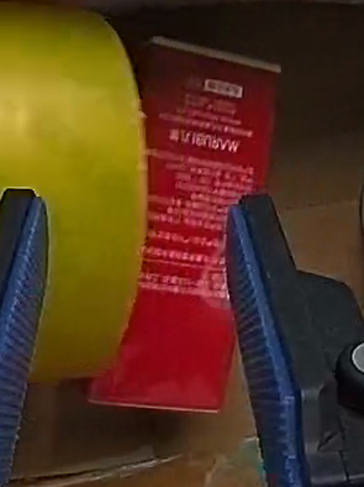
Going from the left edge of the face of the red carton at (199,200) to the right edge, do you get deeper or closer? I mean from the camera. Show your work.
Normal (right, down, forward): [0.36, 0.07, -0.93]
Result: Deeper
